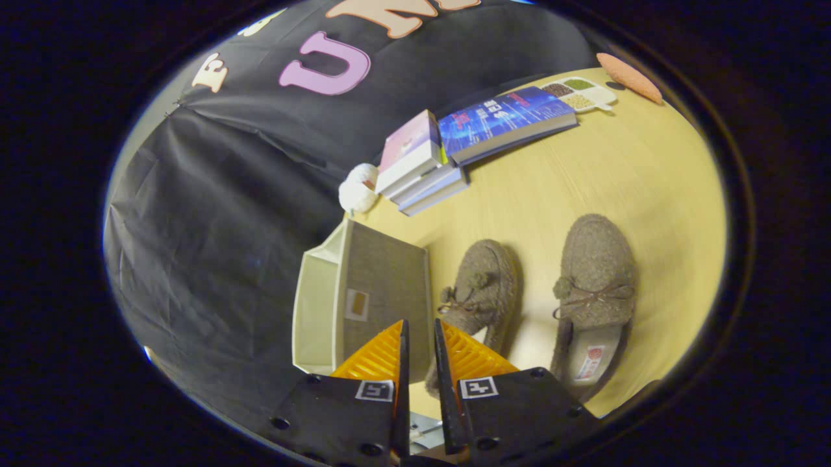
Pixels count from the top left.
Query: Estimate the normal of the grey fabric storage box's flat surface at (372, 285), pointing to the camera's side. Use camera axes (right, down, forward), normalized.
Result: (0.76, -0.36, -0.54)
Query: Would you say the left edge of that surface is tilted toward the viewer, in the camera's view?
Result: Yes
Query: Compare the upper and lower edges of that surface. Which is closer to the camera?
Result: The lower edge
